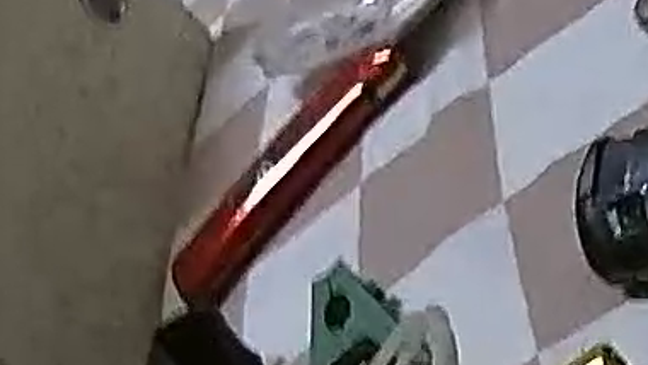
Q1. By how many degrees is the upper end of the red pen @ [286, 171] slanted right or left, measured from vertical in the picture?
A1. 40 deg right

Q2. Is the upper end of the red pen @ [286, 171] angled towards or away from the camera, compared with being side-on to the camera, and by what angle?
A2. 8 deg towards

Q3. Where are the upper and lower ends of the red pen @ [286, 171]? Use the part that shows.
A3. [396, 47] and [184, 302]

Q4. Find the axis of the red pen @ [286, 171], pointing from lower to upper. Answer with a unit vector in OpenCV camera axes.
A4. (0.67, -0.74, -0.12)

